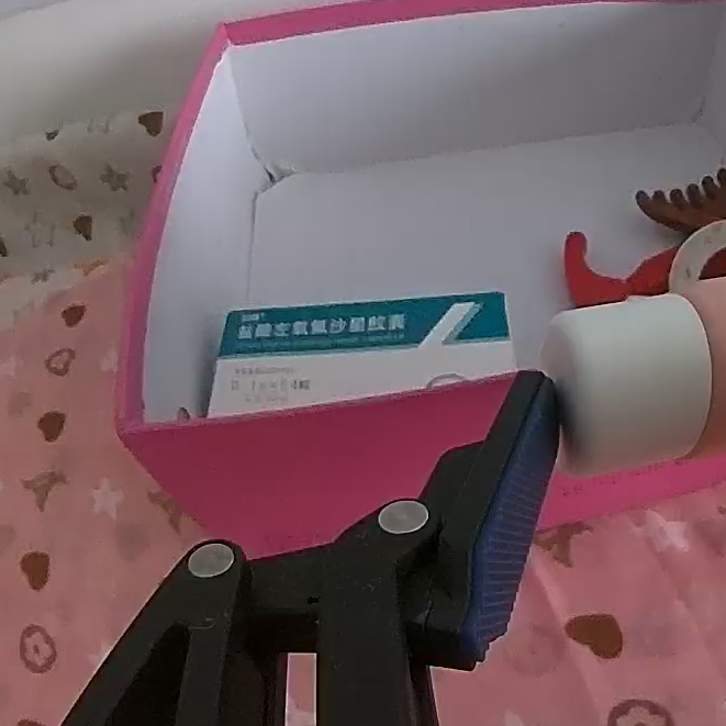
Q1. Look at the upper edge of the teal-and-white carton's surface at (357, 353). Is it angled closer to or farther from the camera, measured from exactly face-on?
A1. Farther.

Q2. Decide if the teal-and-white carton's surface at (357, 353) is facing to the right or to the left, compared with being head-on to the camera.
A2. Left.

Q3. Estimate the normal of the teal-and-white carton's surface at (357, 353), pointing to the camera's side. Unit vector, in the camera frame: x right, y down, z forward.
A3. x=-0.19, y=-0.61, z=-0.77

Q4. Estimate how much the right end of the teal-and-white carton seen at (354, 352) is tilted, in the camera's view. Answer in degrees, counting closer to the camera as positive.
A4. 9

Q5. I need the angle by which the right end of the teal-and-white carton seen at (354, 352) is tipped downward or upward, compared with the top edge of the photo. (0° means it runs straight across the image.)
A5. Up by 7°.

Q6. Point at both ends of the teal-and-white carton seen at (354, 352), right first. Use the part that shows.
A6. (510, 331) and (199, 368)

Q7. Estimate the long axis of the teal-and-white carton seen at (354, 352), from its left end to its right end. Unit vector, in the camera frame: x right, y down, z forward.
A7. x=0.98, y=-0.14, z=-0.13

